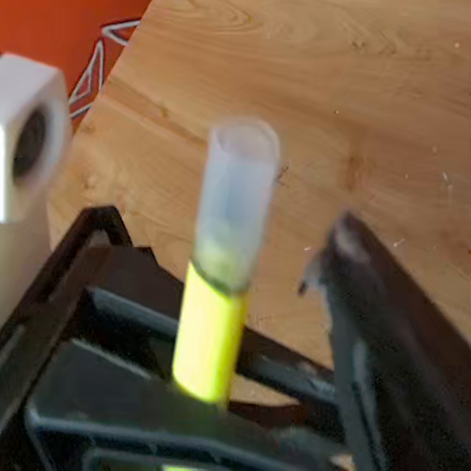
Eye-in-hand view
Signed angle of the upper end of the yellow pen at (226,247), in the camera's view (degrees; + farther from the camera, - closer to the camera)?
-48
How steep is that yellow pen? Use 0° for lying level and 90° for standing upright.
43 degrees
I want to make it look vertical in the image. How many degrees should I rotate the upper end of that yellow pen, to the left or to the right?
Turn it left by 11 degrees
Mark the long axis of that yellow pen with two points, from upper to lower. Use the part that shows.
(251,117) and (198,399)
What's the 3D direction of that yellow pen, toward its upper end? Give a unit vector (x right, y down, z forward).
x=0.18, y=-0.68, z=-0.71
